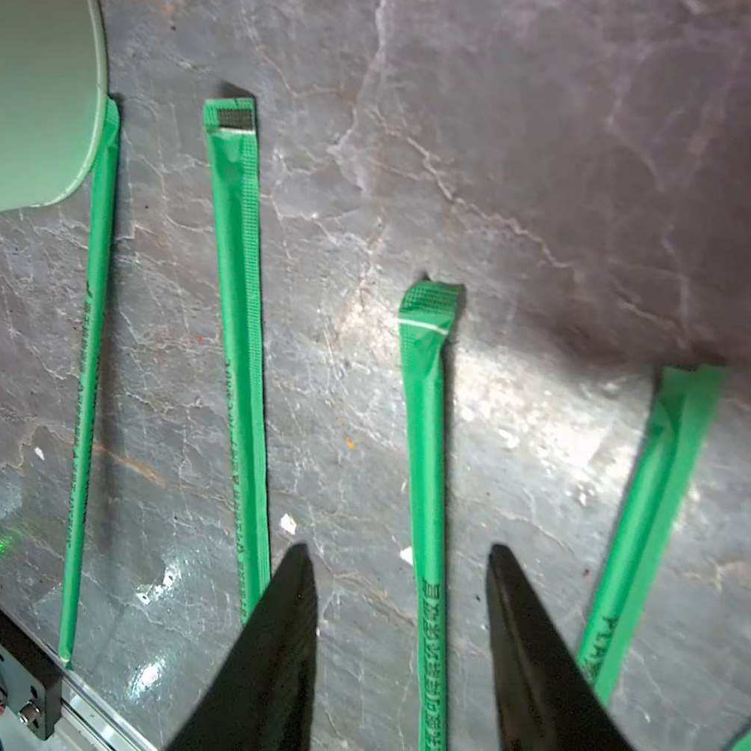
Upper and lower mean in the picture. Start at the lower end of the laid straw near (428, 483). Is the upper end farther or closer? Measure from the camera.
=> Closer.
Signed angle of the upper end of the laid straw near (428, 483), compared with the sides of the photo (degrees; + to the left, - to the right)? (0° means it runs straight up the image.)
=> 1
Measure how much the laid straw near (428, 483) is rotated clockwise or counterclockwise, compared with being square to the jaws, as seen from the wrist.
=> CCW by 3 degrees.
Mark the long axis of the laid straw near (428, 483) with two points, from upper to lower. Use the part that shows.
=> (422, 278) and (434, 750)
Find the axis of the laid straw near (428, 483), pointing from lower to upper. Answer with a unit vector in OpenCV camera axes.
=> [-0.06, -0.88, -0.47]
